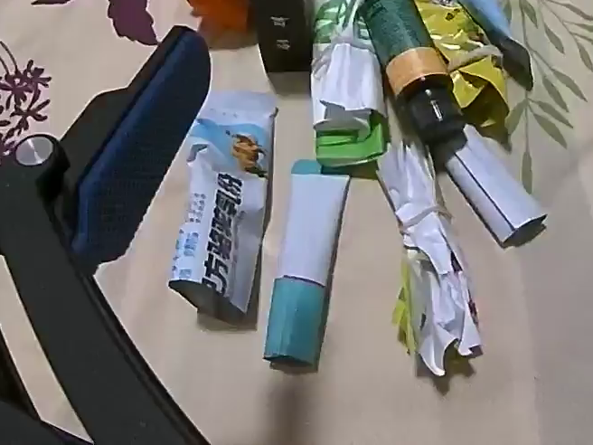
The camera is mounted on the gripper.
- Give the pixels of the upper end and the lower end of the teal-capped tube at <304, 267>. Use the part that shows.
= <318, 162> and <292, 371>
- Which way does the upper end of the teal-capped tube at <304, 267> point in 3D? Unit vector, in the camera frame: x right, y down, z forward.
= x=0.15, y=-0.86, z=0.49
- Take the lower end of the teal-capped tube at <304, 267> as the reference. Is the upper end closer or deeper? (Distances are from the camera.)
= deeper
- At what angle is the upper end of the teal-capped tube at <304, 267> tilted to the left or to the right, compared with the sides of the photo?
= 7° right
